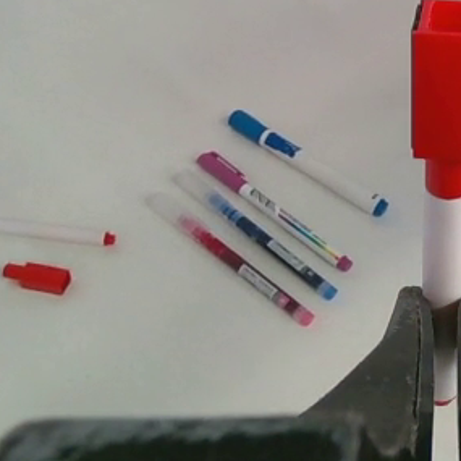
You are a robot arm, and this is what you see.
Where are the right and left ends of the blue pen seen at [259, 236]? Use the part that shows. [334, 296] and [179, 172]
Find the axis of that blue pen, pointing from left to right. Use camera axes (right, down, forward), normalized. (0.67, 0.57, -0.47)
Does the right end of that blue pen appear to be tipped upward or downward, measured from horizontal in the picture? downward
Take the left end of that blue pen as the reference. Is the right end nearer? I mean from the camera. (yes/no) yes
